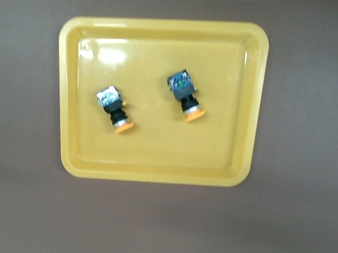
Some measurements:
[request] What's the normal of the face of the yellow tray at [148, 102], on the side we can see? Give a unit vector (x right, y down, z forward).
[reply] (0.06, 0.09, -0.99)
